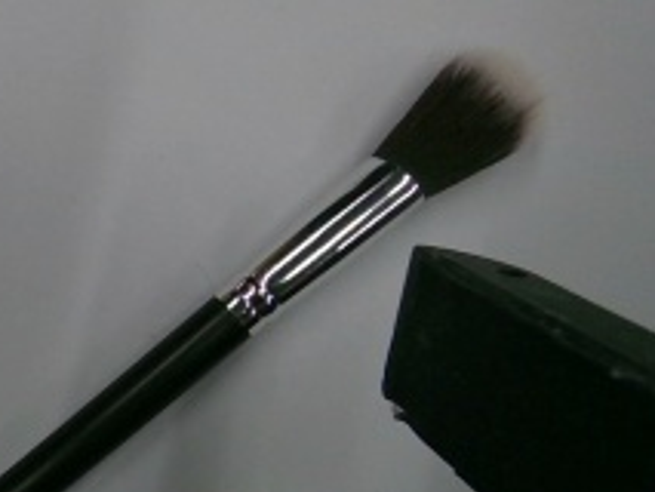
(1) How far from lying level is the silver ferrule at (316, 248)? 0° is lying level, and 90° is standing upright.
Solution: 1 degree
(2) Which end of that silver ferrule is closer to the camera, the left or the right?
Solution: left
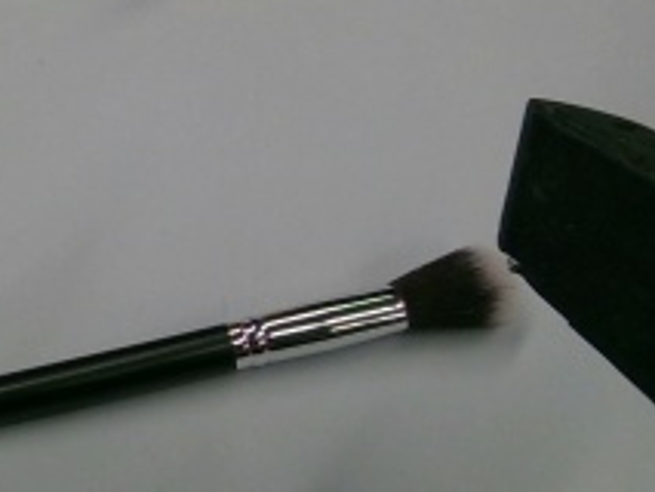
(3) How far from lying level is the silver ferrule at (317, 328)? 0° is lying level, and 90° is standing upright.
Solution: 1 degree
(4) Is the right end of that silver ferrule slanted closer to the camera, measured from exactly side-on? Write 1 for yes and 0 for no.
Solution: 0
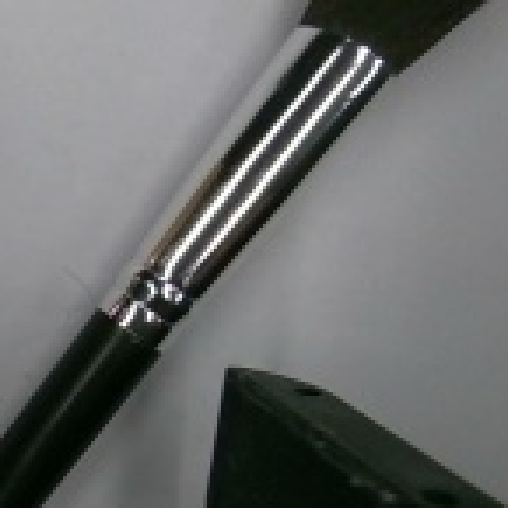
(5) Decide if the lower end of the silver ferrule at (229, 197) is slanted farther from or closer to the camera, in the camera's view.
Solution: closer
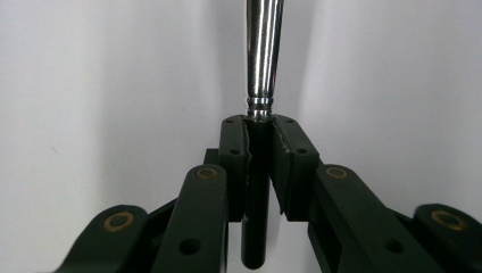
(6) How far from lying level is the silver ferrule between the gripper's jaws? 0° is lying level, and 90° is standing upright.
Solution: 21 degrees
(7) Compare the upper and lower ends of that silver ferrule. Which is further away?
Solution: lower
